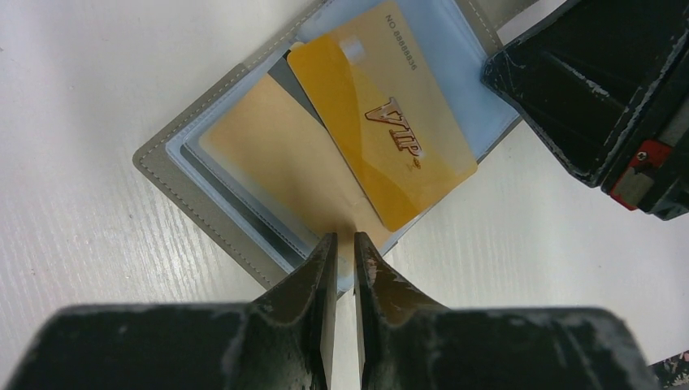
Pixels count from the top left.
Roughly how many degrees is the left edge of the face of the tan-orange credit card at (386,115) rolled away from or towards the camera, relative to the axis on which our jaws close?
13° towards
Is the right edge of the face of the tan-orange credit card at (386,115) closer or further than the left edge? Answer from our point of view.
further
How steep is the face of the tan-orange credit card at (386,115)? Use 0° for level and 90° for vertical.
2°
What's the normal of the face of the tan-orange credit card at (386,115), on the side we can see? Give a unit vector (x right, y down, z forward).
(0.22, 0.07, -0.97)
